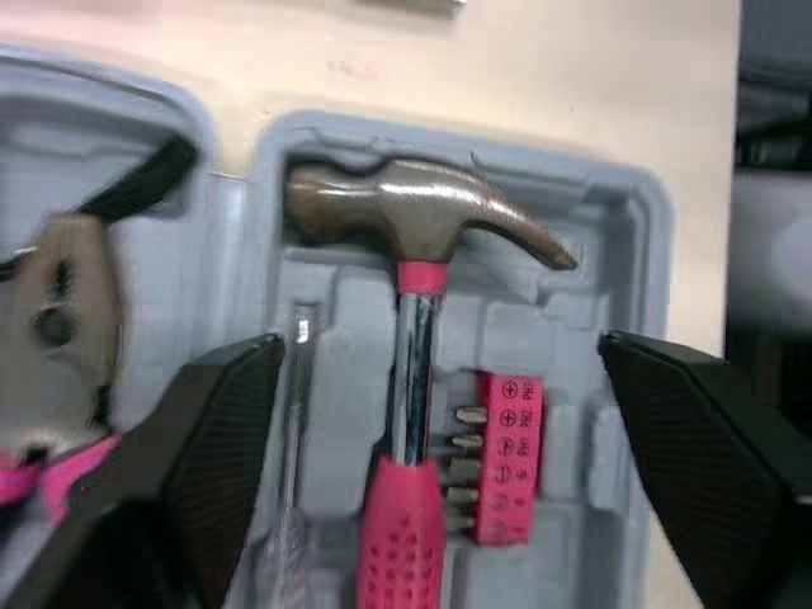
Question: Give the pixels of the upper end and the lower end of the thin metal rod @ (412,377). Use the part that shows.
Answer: (418,294) and (406,464)

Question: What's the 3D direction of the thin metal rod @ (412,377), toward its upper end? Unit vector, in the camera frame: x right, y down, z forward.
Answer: x=0.07, y=-0.99, z=0.09

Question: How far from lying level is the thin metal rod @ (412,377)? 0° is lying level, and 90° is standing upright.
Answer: 5°

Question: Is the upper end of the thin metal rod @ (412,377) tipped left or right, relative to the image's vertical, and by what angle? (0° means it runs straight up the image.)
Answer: 4° right

